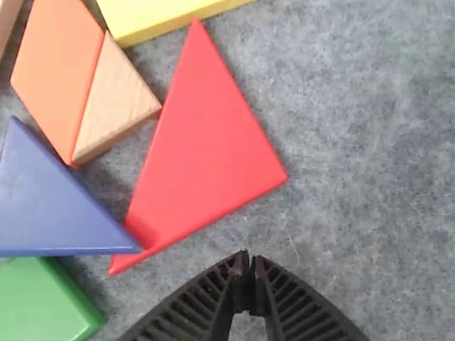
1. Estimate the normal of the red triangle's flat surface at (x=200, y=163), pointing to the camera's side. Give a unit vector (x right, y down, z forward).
[-0.05, -0.14, -0.99]
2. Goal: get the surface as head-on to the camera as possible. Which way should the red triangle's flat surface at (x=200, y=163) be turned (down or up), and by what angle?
Turn it 9 deg down.
